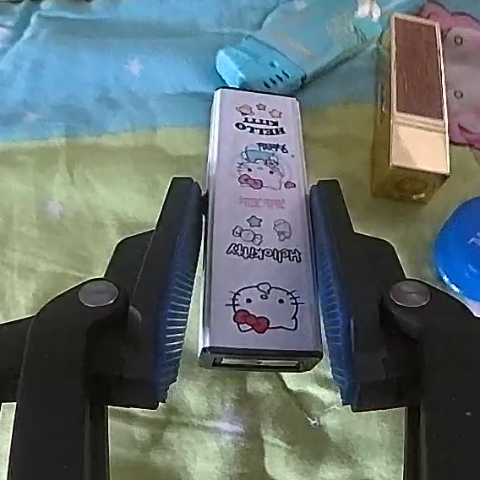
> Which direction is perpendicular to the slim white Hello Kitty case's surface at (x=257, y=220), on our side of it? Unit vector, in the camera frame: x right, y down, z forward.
x=0.14, y=-0.47, z=-0.87
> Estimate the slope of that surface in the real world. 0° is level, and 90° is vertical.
9 degrees
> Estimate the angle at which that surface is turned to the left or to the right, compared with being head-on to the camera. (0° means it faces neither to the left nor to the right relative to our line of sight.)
Right by 11 degrees
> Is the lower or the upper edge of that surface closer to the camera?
Lower
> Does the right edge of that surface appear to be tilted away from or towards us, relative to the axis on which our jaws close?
Away
